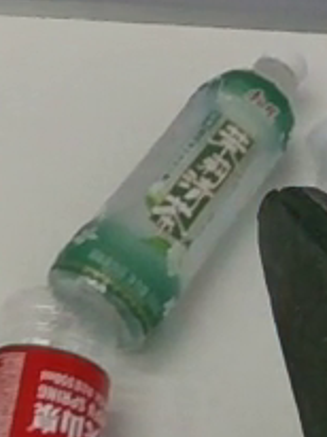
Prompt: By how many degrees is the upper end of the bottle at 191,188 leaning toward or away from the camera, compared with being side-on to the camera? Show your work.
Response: Ends: upper 292,52; lower 91,322
Axis, lower to upper (right, down, forward): (0.53, -0.70, 0.48)
Result: away by 32°

